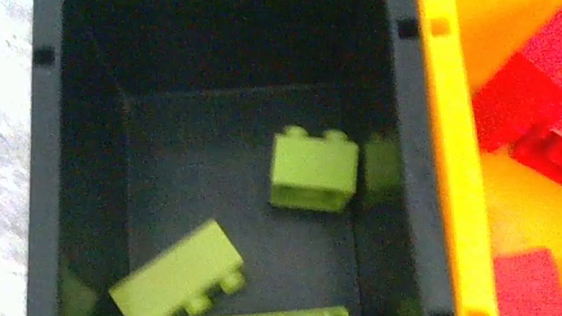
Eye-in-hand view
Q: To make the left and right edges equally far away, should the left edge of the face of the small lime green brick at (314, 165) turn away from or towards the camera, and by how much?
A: turn it 7 degrees away from the camera
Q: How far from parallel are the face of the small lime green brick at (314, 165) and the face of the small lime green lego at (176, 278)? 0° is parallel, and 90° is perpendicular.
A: 3 degrees
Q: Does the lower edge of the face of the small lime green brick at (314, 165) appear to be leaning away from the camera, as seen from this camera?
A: nope
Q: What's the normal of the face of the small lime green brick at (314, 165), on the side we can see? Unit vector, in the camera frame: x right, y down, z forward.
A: (0.05, -0.34, -0.94)
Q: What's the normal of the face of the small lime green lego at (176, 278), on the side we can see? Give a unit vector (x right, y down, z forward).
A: (0.00, -0.36, -0.93)
